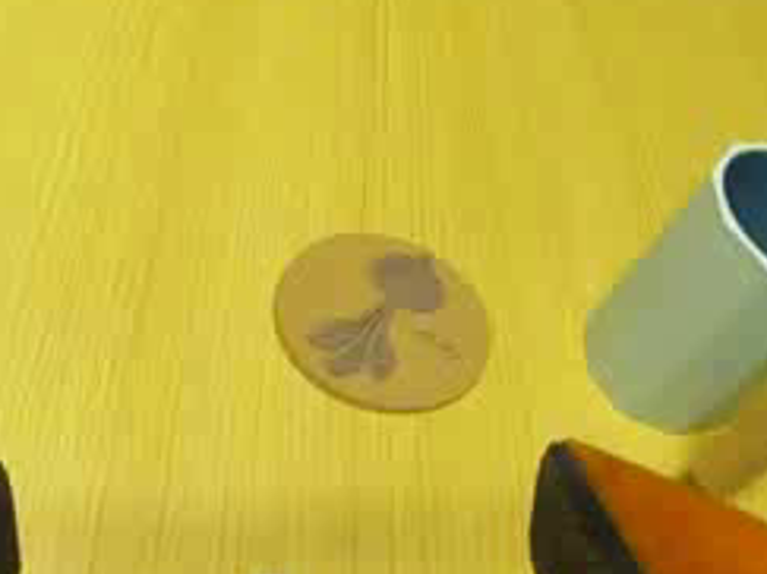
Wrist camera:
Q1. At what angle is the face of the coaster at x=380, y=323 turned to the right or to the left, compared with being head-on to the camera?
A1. 22 degrees right.

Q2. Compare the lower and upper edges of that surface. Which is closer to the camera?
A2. Lower.

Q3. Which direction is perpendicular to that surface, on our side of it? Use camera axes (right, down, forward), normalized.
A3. x=0.33, y=-0.53, z=-0.78

